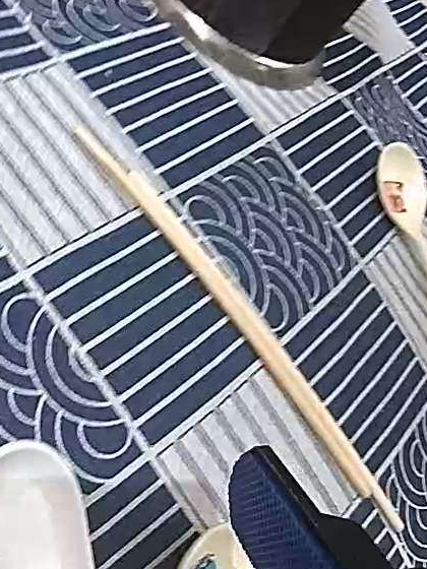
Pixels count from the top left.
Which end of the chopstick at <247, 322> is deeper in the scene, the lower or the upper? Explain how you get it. Ends: lower <396, 533>; upper <78, 123>
Axis, upper to lower (right, down, forward): x=0.64, y=0.77, z=0.07
Result: Lower
